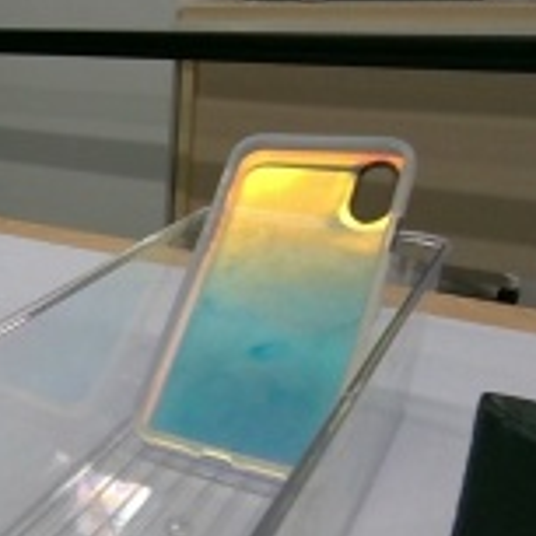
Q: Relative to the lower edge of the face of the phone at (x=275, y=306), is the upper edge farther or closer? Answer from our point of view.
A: Farther
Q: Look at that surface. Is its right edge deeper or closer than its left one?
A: Closer
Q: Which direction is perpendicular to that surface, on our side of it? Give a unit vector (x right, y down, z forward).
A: [-0.17, -0.52, -0.84]
